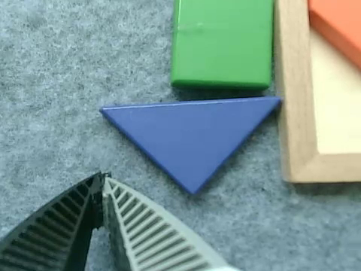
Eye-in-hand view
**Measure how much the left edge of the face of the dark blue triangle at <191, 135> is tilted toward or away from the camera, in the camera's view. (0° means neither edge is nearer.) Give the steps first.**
Normal (right, down, forward): x=0.09, y=-0.05, z=-1.00
Result: 7 degrees toward

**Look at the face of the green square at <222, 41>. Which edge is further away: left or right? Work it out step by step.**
Normal (right, down, forward): x=0.10, y=-0.04, z=-0.99
Result: right

